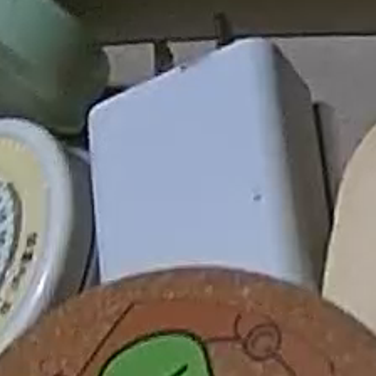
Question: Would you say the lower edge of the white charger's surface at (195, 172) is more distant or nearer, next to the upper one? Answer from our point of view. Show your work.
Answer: Normal (right, down, forward): x=-0.47, y=-0.41, z=-0.79
Result: nearer

